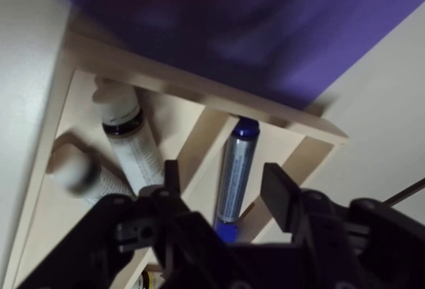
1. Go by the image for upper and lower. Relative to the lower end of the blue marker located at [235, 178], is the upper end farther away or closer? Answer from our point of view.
closer
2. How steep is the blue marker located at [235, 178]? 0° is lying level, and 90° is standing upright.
2°
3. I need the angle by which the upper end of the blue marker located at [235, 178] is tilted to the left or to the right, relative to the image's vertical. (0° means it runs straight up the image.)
right by 12°
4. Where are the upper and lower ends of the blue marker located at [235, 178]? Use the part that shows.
[248, 118] and [221, 241]
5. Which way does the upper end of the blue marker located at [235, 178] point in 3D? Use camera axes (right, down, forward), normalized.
x=0.10, y=-0.77, z=-0.63
